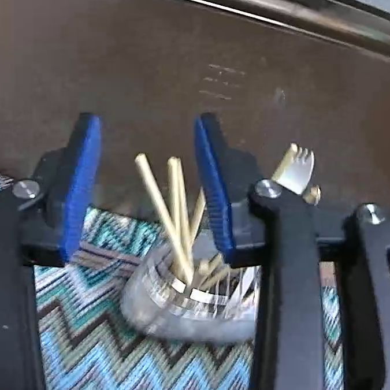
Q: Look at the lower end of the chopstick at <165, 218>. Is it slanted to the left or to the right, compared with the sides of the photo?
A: To the right
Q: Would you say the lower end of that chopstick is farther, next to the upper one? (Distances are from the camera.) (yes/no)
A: Yes
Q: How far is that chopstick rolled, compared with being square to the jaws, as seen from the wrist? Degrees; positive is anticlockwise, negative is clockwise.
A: 19
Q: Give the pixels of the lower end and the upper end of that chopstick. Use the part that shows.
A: <193, 282> and <139, 153>
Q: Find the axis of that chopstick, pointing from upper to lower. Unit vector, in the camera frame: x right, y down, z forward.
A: (0.28, 0.79, 0.55)
